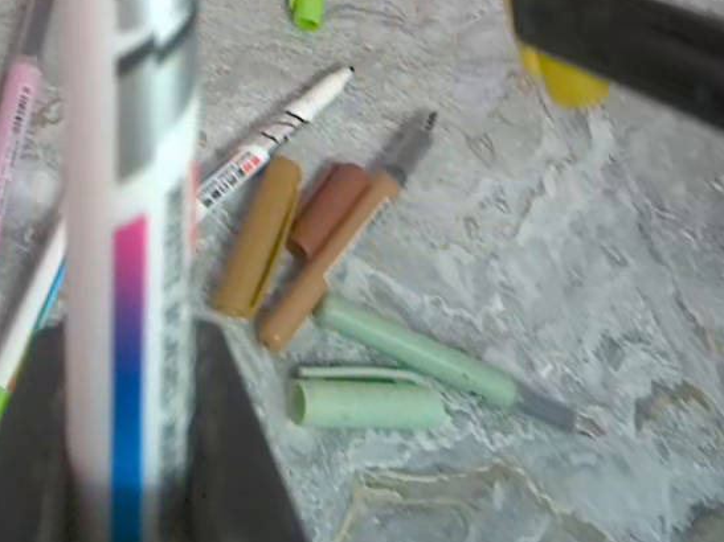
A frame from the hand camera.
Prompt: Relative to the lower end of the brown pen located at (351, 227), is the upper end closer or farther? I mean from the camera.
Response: Farther.

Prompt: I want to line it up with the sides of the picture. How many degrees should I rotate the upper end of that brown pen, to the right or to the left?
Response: Turn it left by 37°.

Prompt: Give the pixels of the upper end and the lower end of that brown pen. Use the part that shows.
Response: (436, 114) and (263, 345)

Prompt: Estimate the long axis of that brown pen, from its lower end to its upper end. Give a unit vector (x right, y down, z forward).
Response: (0.53, -0.66, 0.53)

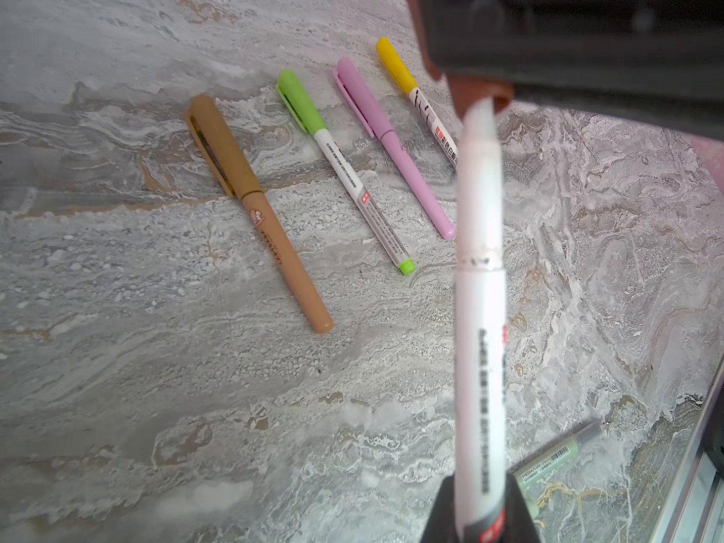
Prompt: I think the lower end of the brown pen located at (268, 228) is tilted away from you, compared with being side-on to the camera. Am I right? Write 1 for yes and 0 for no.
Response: 0

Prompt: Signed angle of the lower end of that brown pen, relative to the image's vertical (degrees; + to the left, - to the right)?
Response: -31

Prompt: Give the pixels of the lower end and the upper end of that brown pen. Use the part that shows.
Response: (330, 329) and (188, 97)

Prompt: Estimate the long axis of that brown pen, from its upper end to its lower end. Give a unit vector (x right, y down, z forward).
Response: (0.51, 0.84, -0.21)

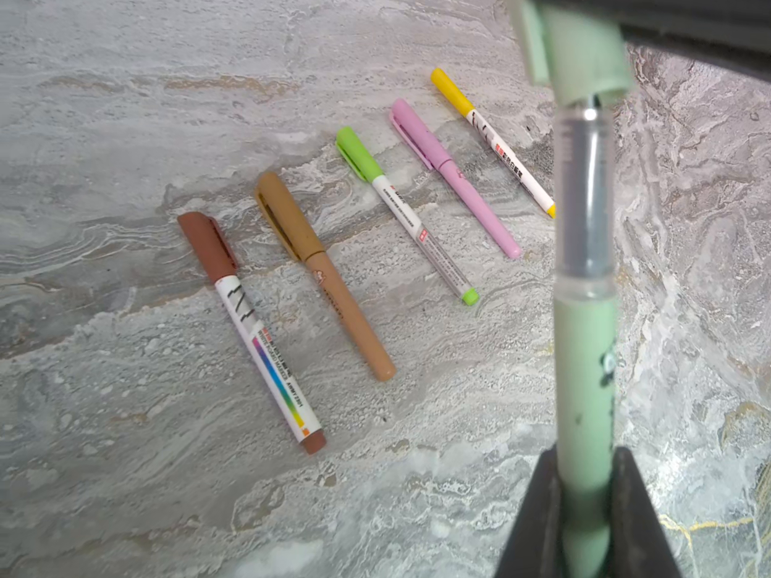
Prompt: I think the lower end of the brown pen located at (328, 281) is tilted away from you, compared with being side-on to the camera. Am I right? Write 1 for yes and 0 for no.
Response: 0

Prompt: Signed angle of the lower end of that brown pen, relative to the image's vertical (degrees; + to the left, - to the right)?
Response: -33

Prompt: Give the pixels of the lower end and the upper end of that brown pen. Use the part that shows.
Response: (391, 377) and (258, 175)

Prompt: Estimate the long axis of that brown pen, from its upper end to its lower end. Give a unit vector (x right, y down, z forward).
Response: (0.53, 0.79, -0.29)

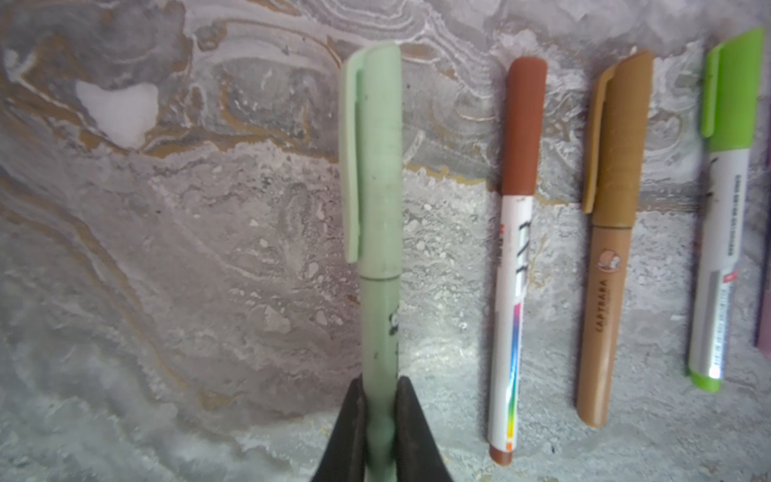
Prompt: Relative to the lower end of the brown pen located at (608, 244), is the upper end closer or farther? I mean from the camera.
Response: Closer.

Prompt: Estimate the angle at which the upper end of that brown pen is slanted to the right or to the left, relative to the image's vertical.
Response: Right by 5°.

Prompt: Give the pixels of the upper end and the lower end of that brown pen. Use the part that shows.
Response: (624, 55) and (592, 426)

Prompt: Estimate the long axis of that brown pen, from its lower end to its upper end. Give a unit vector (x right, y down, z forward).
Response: (-0.03, -0.99, -0.16)

